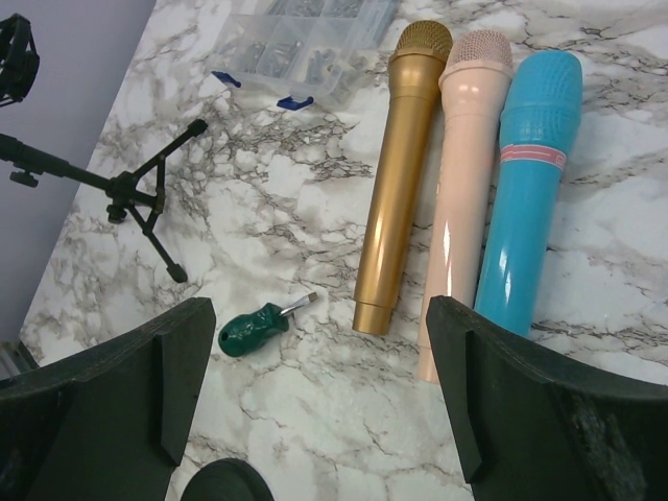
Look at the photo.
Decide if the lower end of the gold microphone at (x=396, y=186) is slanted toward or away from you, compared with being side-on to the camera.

Toward

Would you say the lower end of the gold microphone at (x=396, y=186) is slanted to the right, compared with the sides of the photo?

No

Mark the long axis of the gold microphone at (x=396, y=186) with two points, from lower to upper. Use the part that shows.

(x=369, y=333) and (x=425, y=20)

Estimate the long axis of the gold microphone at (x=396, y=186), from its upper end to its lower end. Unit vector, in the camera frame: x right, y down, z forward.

(-0.19, 0.98, -0.09)

